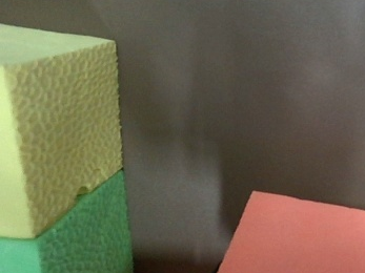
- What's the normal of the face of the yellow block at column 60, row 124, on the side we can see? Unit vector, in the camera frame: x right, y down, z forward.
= x=0.93, y=0.12, z=-0.33
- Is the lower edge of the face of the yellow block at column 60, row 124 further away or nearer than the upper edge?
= further away
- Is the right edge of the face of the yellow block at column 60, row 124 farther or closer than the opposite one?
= farther
